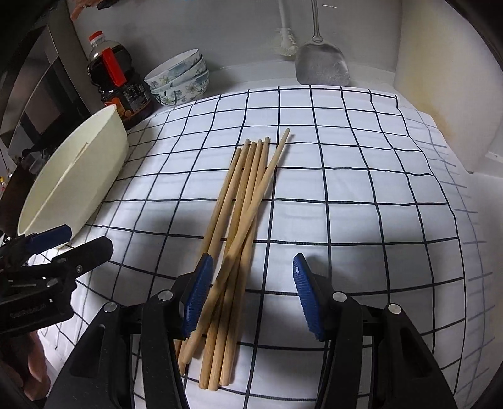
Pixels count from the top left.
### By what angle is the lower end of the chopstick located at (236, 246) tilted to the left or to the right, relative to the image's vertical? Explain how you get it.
Ends: lower (184, 362); upper (289, 128)
Result: 24° to the left

